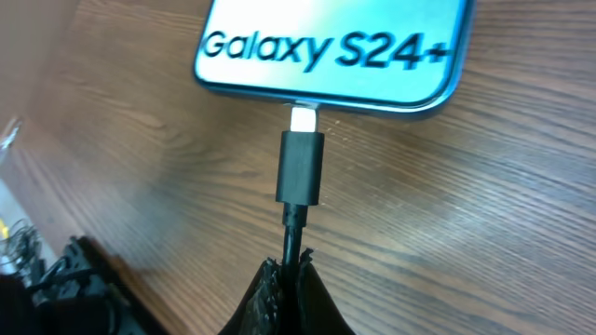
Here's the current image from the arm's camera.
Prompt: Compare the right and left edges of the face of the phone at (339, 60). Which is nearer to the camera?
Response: the right edge

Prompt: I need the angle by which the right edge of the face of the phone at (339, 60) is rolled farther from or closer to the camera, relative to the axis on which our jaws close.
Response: 23° closer to the camera

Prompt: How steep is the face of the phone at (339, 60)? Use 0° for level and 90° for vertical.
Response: 7°

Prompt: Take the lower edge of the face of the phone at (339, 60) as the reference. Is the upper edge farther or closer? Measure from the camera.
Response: farther

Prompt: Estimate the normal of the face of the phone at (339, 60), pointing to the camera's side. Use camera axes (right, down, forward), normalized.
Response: (-0.38, -0.15, -0.91)

